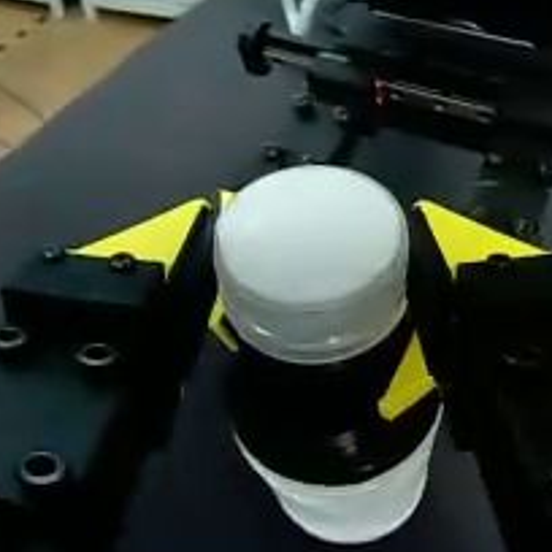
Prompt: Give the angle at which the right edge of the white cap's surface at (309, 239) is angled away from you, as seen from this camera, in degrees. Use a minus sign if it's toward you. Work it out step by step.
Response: Normal (right, down, forward): x=-0.08, y=-0.53, z=-0.84
Result: -2

